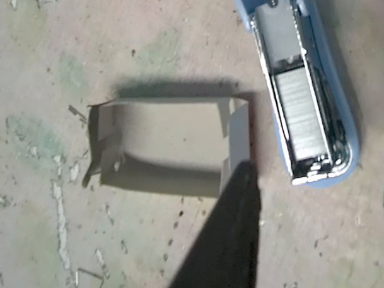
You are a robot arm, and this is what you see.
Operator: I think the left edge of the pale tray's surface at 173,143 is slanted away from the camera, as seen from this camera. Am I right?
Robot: yep
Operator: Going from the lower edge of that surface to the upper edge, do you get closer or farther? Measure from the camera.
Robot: closer
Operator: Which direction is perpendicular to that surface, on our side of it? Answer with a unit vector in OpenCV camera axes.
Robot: [-0.50, 0.30, -0.81]
